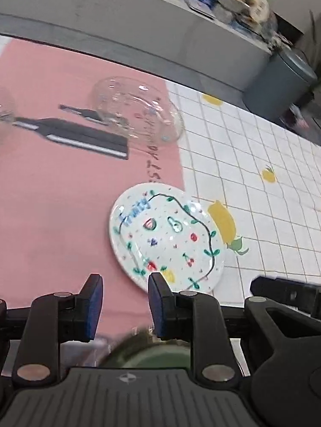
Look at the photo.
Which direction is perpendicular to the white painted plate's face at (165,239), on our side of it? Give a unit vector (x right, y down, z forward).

[0.46, -0.49, -0.74]

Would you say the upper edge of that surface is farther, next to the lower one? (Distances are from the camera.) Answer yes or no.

yes

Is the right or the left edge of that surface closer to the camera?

left

